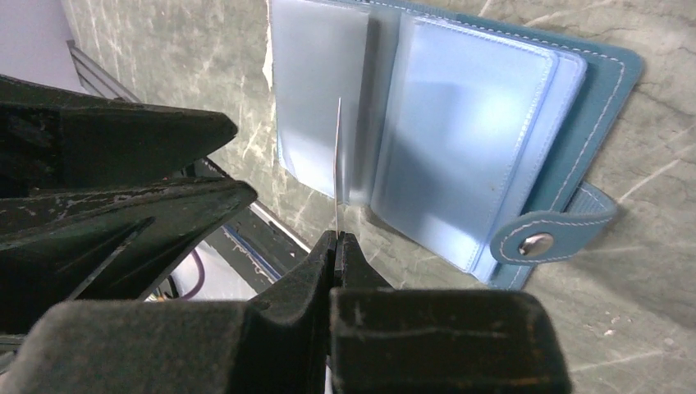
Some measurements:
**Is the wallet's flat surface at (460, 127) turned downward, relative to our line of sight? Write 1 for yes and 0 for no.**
1

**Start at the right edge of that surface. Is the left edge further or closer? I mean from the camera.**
further

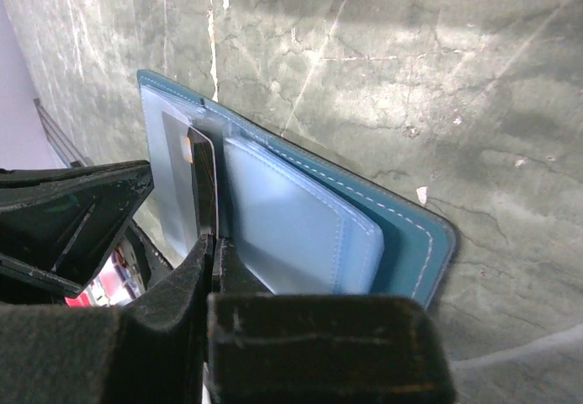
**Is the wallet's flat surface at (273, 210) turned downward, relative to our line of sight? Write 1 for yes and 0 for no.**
1

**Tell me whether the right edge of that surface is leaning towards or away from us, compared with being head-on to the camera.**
towards us

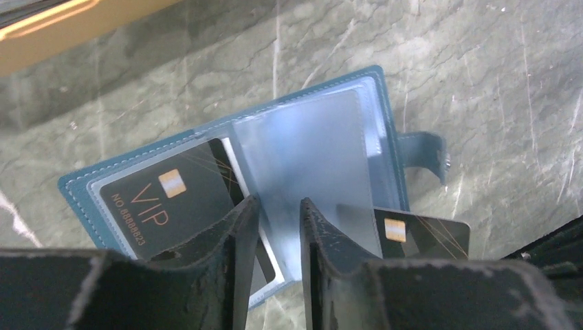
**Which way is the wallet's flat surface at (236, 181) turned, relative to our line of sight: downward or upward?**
downward

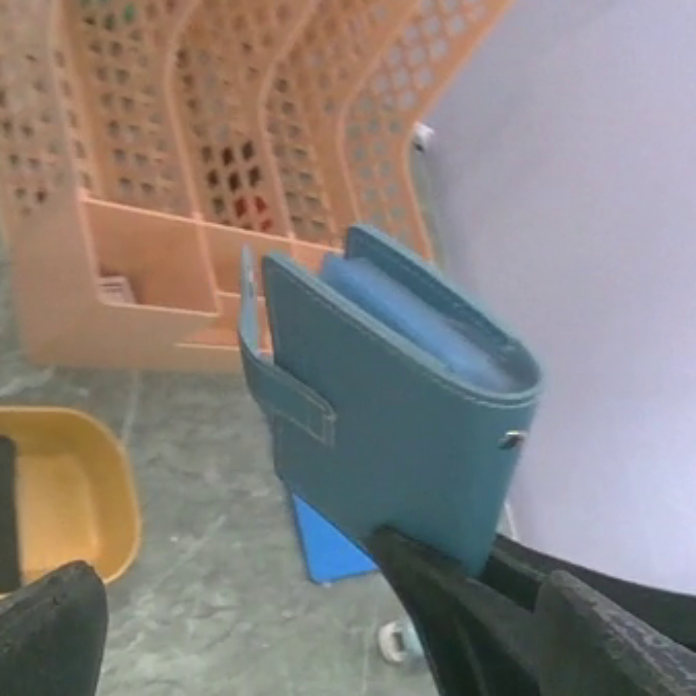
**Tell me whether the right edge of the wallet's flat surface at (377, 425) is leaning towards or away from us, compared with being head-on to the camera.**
towards us

